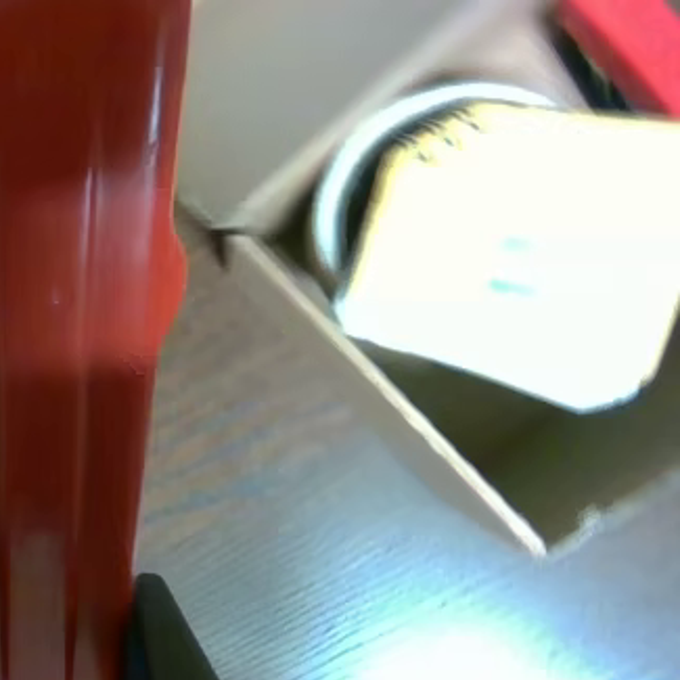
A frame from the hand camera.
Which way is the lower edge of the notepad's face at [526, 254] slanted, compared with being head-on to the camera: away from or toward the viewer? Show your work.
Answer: Normal (right, down, forward): [0.19, -0.07, -0.98]
Result: toward
